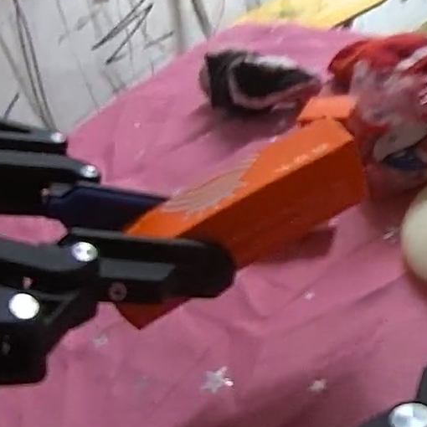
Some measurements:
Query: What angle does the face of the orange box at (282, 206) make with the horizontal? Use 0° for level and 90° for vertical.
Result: 83°
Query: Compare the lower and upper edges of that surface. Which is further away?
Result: the lower edge
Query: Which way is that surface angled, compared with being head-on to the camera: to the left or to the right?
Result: to the right
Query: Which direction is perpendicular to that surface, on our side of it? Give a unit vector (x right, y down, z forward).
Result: x=0.08, y=0.43, z=-0.90
